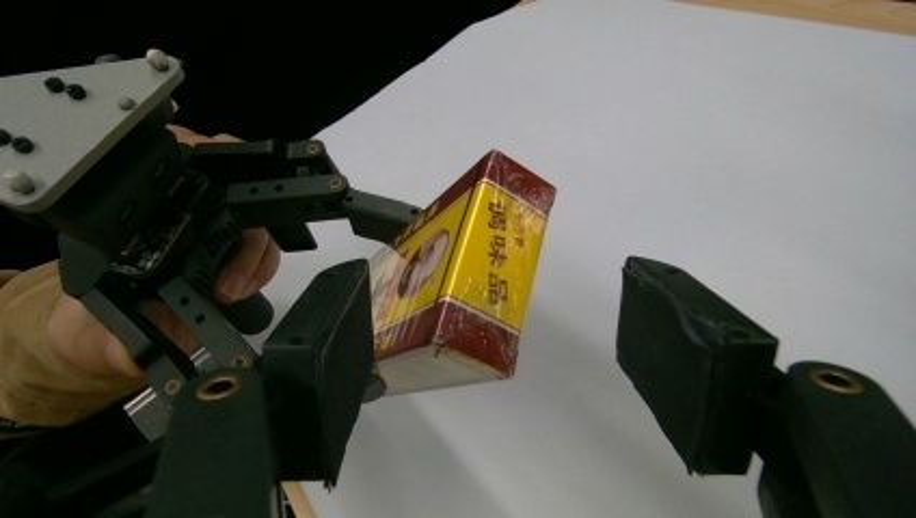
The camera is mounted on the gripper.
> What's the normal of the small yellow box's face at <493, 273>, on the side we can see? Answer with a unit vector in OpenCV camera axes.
(0.44, -0.35, -0.83)
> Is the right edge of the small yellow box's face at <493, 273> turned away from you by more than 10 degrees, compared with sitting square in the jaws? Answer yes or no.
Yes.
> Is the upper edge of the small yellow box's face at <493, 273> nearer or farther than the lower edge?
Farther.
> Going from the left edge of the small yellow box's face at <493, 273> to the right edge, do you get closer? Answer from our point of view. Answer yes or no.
No.
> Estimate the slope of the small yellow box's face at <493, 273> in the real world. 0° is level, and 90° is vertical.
46 degrees.
